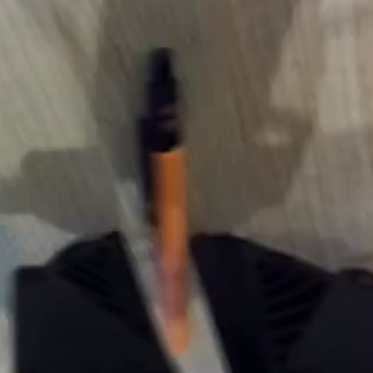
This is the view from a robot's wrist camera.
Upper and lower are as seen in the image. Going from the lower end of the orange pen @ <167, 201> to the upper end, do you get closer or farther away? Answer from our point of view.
Closer
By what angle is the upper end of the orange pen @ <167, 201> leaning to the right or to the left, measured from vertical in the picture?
4 deg left
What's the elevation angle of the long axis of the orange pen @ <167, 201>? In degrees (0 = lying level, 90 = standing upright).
7 deg
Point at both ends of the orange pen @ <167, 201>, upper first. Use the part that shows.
<156, 49> and <177, 353>
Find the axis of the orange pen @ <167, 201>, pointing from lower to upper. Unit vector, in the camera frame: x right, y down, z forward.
x=-0.04, y=-0.87, z=-0.50
